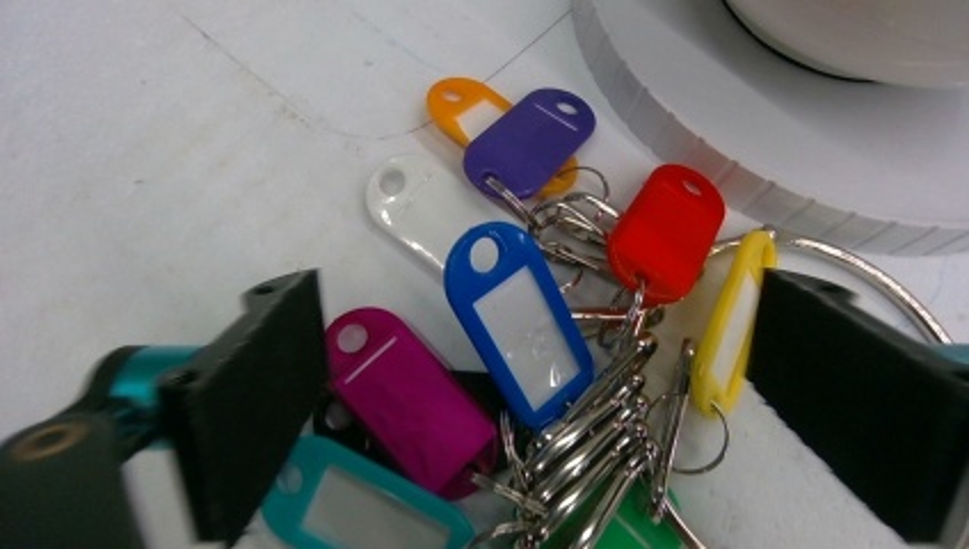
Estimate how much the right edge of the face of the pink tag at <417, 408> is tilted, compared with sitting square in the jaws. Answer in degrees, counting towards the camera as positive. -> -2
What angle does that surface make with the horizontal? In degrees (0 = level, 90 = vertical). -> 2 degrees
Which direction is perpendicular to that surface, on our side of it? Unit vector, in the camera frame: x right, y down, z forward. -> x=0.04, y=-0.39, z=-0.92
